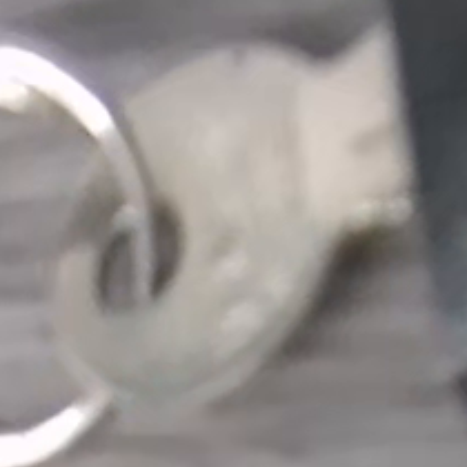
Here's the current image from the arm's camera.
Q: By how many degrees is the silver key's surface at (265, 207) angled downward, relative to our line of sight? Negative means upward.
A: -20
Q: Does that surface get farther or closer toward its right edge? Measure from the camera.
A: Closer.
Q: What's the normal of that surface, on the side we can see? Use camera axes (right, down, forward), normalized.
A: [-0.50, -0.28, -0.82]
